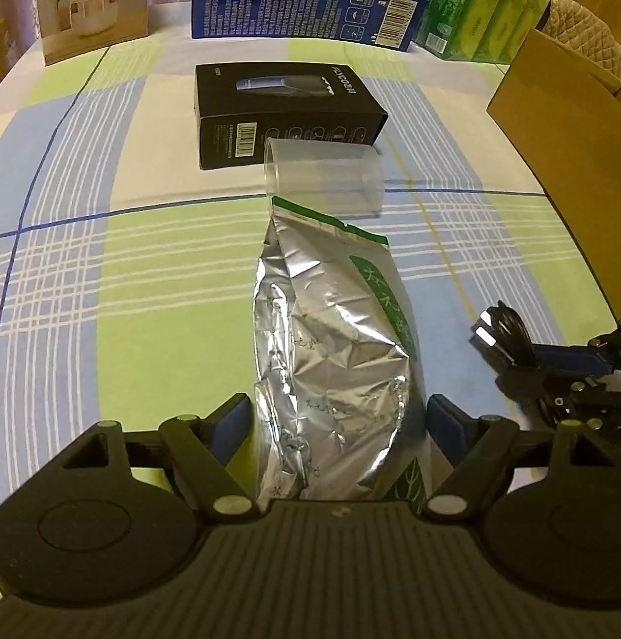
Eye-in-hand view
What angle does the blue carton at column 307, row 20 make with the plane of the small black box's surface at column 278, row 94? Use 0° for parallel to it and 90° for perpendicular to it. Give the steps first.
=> Ends: left column 191, row 25; right column 422, row 33
Axis, right to left (right, down, forward): [-0.97, 0.16, -0.19]
Other normal: [0.17, -0.40, -0.90]
Result: 3 deg
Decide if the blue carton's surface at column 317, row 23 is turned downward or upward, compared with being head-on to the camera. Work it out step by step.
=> Normal (right, down, forward): [0.22, 0.89, -0.39]
Result: Downward
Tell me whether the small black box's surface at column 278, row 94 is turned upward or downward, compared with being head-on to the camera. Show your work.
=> Normal (right, down, forward): [0.17, -0.40, -0.90]
Result: Upward
